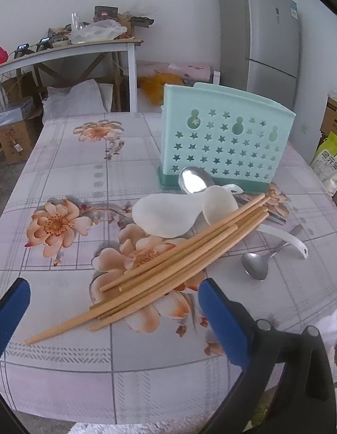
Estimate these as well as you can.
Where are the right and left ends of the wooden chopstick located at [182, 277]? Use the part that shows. [267, 210] and [89, 330]
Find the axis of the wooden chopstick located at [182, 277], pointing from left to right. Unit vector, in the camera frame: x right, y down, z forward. (0.78, -0.41, 0.46)
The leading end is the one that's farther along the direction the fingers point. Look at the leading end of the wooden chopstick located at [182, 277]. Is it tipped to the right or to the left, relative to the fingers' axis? right
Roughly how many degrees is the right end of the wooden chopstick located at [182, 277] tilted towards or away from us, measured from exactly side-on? away by 30°
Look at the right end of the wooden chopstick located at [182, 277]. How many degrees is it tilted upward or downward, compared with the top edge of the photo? up by 34°
